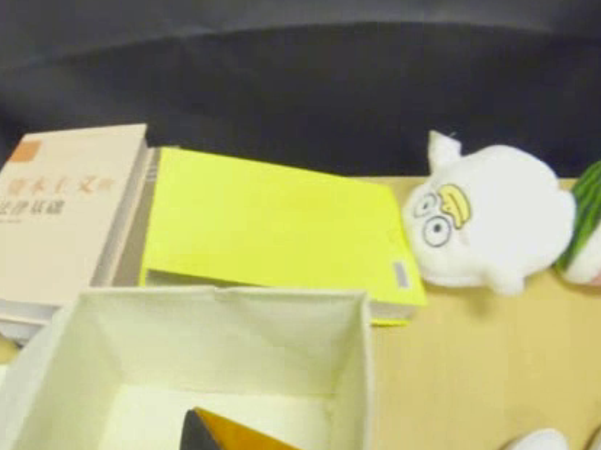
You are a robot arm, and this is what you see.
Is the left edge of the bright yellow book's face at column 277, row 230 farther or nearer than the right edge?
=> nearer
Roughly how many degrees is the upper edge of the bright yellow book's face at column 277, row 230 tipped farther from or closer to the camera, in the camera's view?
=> farther by 39 degrees
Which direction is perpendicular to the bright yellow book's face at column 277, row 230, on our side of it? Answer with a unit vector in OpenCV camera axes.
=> (0.31, -0.62, -0.72)
